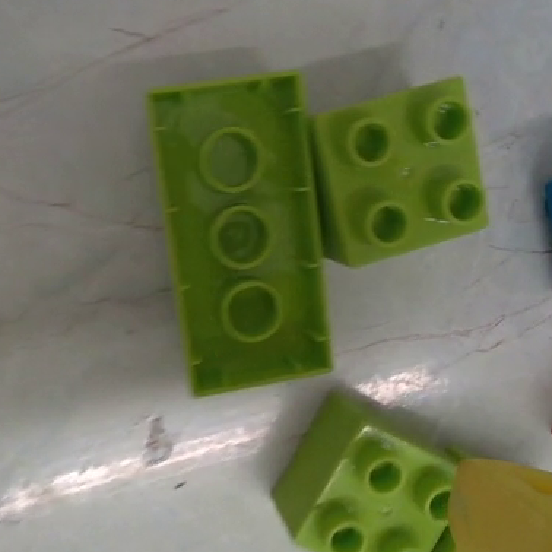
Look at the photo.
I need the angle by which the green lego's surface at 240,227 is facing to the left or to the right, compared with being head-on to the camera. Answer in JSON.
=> {"direction": "right", "degrees": 9}
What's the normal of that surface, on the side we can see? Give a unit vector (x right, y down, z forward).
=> x=0.21, y=0.15, z=-0.97
